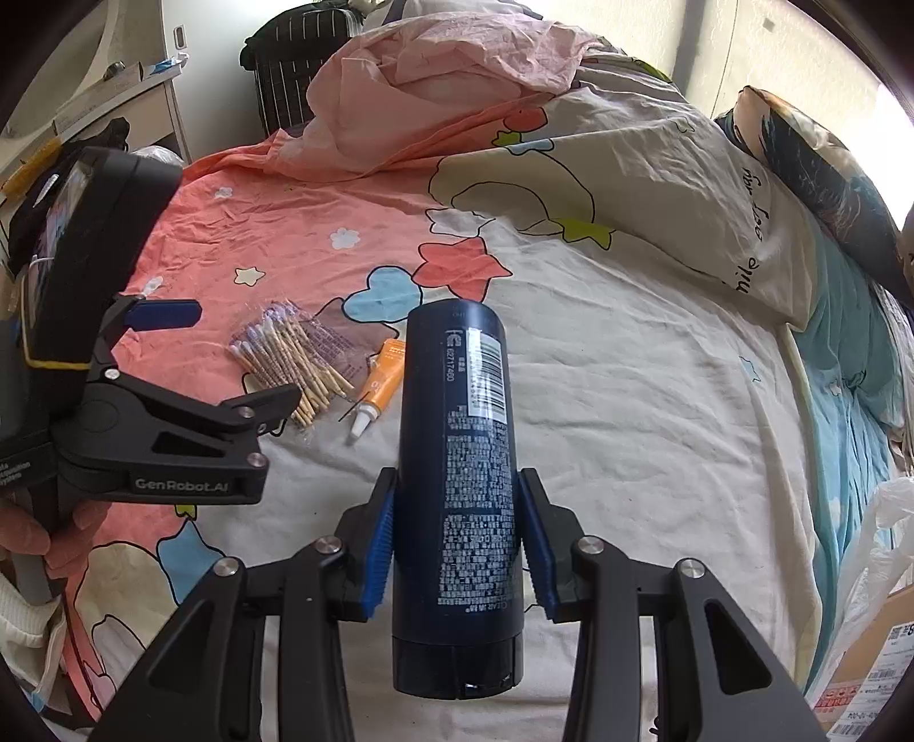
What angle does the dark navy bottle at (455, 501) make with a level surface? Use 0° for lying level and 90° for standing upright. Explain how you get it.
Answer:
Ends: upper (457, 299); lower (453, 699)
Axis, lower to upper (right, down, forward): [0.01, -0.85, 0.52]
Up: [0.04, -0.57, -0.82]
Result: 4°.
